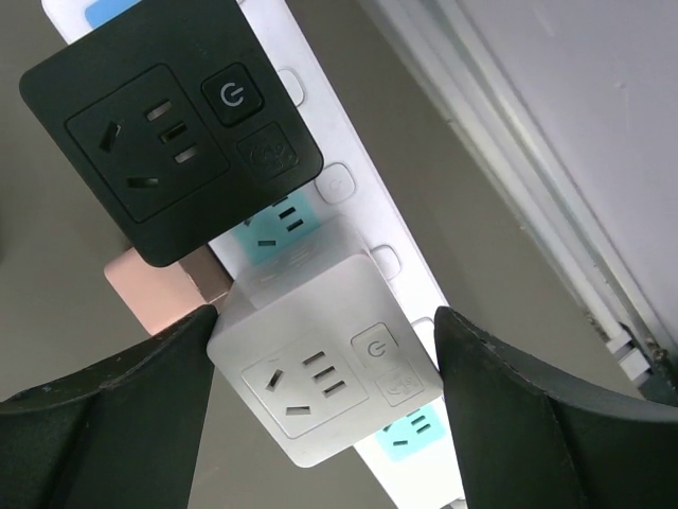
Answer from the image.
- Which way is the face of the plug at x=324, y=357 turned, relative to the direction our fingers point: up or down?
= Up.
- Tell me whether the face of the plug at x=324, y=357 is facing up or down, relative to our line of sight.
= Down.
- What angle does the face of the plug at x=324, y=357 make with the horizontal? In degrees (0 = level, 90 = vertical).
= 3 degrees.
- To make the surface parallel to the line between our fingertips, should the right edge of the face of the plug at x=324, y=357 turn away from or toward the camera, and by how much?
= Turn it toward the camera by 7 degrees.
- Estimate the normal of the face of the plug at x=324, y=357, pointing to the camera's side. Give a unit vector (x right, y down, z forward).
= [0.13, 0.30, -0.94]
